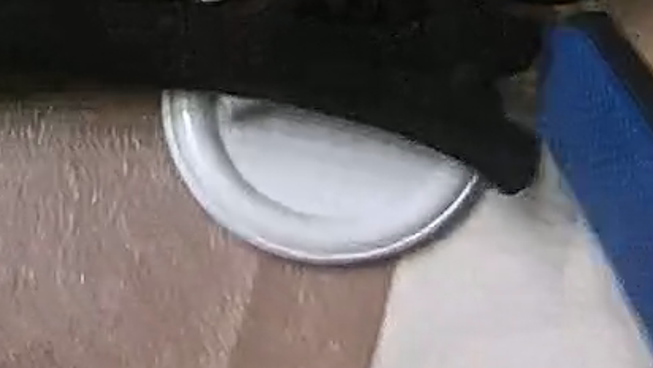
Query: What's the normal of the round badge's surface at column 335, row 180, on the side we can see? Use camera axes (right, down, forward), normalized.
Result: x=0.24, y=-0.21, z=-0.95
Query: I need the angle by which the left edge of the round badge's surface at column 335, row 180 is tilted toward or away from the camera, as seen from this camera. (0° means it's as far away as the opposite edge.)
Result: Toward the camera by 15°
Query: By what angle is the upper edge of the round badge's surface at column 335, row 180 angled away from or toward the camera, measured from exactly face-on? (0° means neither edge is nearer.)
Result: Away from the camera by 13°
